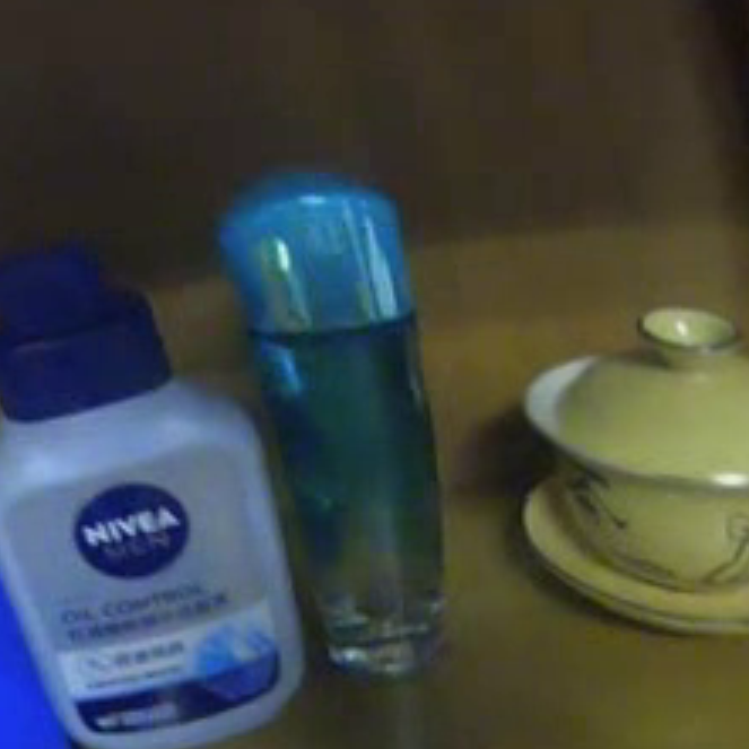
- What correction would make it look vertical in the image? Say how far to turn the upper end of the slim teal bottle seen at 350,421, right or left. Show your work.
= Ends: upper 288,173; lower 388,675
Result: turn it 11 deg right
